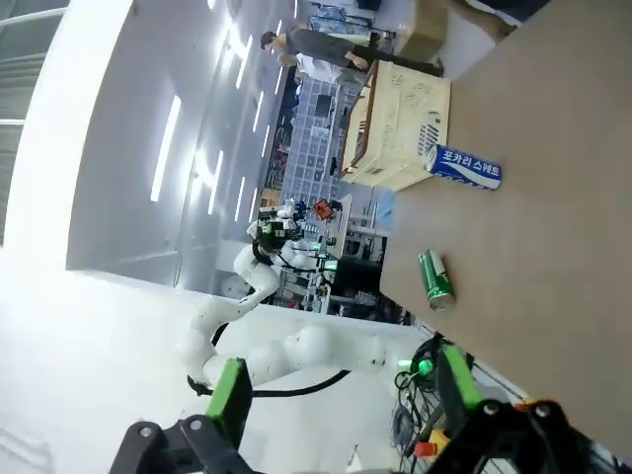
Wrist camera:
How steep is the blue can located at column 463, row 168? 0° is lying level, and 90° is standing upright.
88 deg
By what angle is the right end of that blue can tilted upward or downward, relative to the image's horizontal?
17 deg down
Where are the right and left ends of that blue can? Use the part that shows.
column 501, row 180 and column 425, row 157
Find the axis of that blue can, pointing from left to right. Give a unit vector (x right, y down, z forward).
x=0.98, y=0.20, z=0.06
